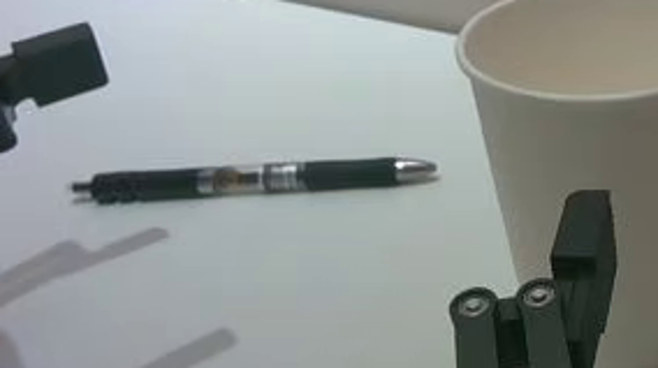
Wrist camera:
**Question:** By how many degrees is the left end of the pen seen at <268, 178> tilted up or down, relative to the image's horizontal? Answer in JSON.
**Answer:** {"direction": "down", "degrees": 3}

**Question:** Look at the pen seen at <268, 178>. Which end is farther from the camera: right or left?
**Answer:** left

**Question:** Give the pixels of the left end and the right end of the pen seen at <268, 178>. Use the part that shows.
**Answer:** <72, 189> and <434, 169>

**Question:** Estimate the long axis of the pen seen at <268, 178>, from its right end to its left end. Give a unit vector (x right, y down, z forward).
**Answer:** [-0.95, 0.03, 0.31]

